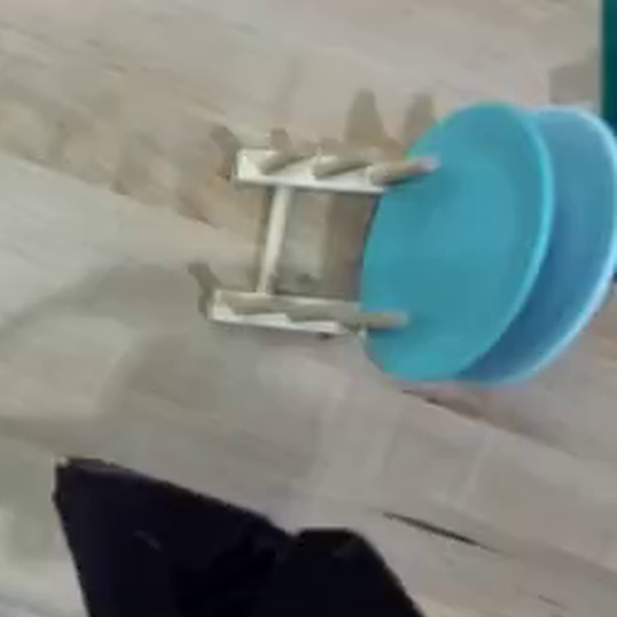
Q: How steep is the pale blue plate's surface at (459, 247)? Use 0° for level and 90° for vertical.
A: 81 degrees.
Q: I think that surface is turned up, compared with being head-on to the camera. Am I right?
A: Yes.
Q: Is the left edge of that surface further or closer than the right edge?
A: Further.
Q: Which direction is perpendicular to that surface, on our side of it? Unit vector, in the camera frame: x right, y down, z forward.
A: [-0.89, -0.14, -0.43]
